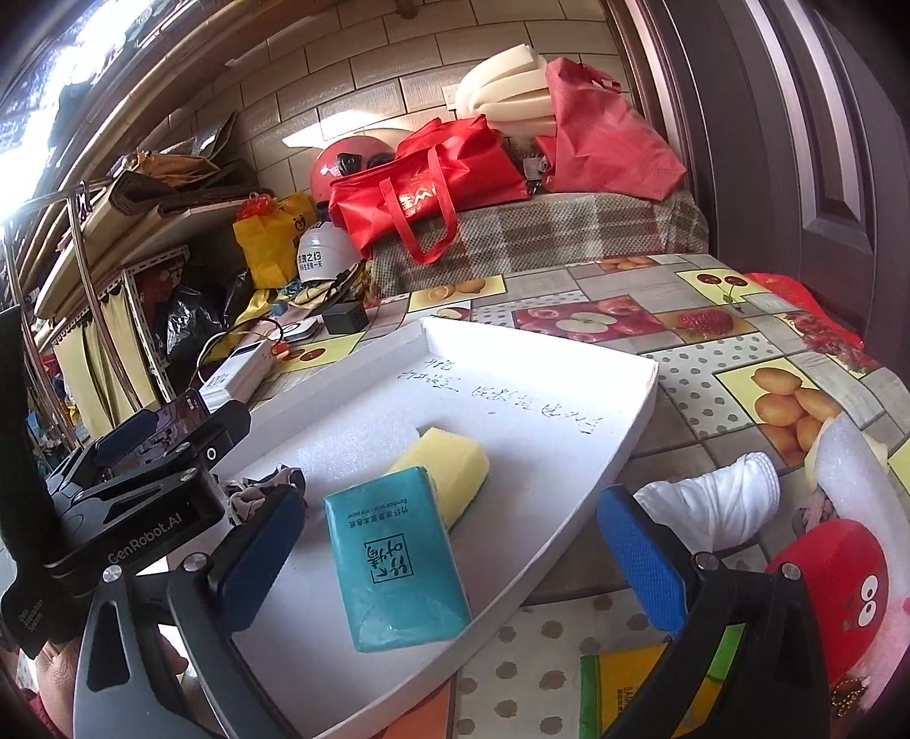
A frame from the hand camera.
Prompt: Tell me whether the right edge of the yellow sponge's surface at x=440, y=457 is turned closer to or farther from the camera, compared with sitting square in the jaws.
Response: Closer to the camera.

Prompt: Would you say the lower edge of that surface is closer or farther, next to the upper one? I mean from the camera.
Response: Closer.

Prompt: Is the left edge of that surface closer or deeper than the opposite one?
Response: Deeper.

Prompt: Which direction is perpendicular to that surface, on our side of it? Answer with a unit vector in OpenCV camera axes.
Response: (-0.14, -0.85, -0.51)

